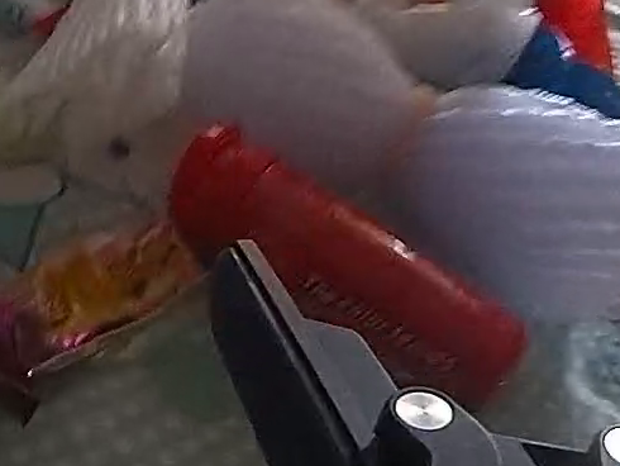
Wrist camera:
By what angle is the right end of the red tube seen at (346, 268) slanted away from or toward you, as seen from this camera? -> 1 degree toward me
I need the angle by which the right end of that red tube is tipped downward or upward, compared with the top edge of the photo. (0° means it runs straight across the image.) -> 35 degrees downward
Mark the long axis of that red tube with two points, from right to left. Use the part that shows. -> (504, 381) and (184, 154)
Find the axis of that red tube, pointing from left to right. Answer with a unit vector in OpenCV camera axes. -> [0.82, 0.57, -0.08]
